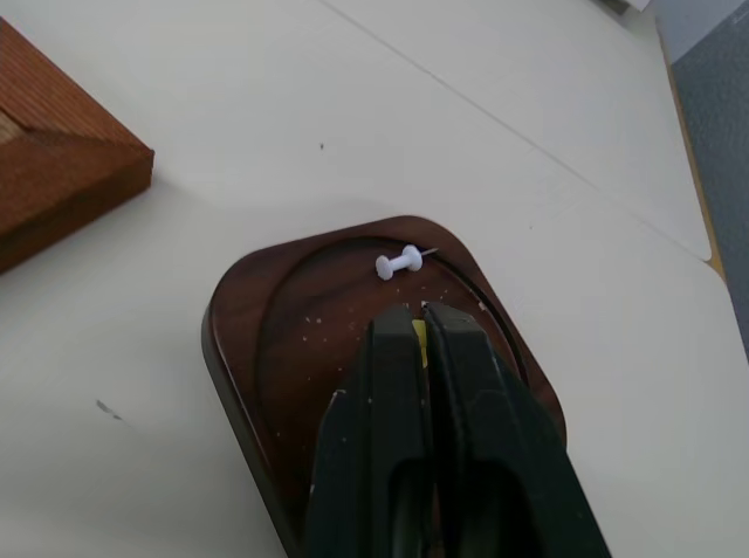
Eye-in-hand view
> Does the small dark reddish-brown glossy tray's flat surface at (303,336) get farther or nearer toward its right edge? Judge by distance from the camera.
farther
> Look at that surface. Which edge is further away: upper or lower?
the upper edge
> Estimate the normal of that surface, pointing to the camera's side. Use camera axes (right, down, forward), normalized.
[0.46, -0.45, -0.76]
